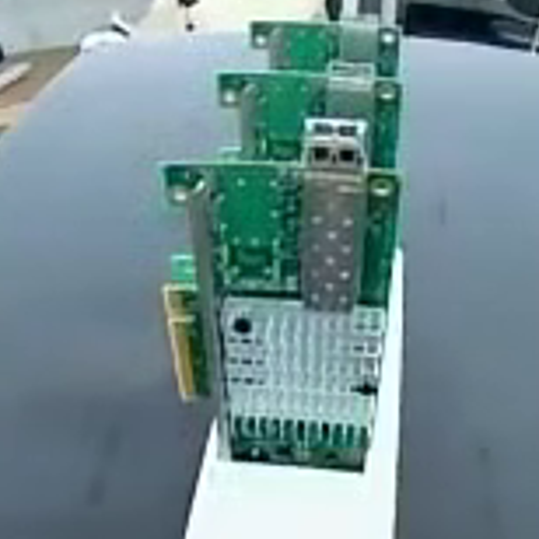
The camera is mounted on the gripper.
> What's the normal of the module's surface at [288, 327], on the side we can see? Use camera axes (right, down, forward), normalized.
(-0.11, 0.51, -0.85)
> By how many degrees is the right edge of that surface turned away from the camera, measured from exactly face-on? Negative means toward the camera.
-7
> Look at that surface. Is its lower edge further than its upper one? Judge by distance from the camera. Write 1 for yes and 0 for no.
1
